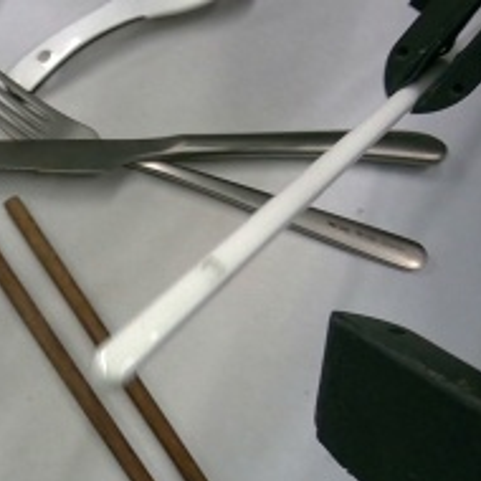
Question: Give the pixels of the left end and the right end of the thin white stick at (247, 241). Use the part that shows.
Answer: (97, 376) and (432, 72)

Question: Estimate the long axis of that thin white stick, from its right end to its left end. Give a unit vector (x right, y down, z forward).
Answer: x=-0.55, y=0.51, z=-0.66

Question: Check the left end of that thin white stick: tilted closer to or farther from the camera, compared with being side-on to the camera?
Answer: Closer to the camera

